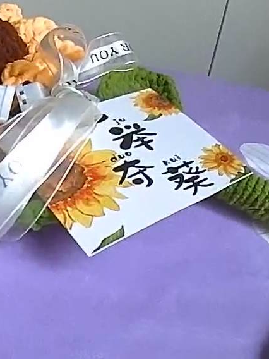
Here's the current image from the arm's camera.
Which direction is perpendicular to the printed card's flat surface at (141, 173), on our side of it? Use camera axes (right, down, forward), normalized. [0.17, -0.69, -0.70]
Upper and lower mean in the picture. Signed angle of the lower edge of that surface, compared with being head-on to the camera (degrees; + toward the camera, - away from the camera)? 45
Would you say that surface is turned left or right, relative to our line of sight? right
